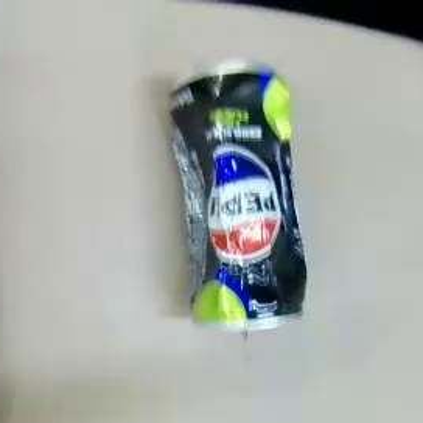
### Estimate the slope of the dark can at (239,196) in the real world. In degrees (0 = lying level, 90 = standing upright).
2 degrees.

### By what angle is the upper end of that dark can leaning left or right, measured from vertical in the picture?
6 degrees left.

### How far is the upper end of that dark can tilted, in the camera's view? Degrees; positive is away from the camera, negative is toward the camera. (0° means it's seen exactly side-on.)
6

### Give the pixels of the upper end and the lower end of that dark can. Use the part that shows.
(224,64) and (254,328)

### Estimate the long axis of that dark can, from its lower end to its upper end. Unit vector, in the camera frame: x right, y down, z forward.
(-0.12, -0.99, 0.07)

